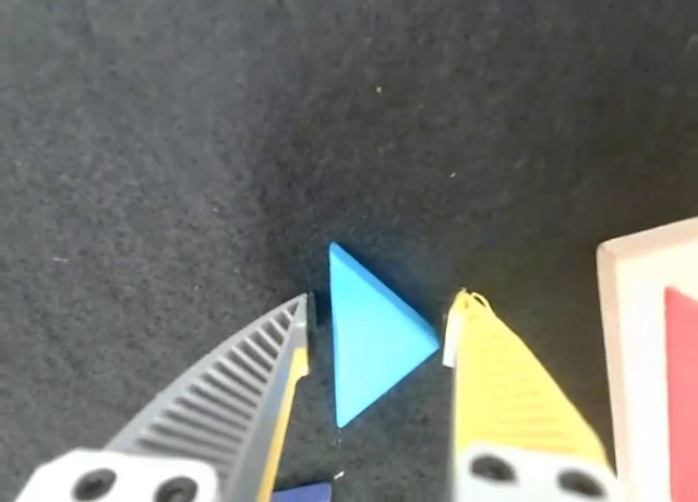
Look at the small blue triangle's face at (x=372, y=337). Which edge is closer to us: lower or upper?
upper
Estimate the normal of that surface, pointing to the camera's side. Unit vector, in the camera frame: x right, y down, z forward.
(-0.03, 0.35, -0.94)
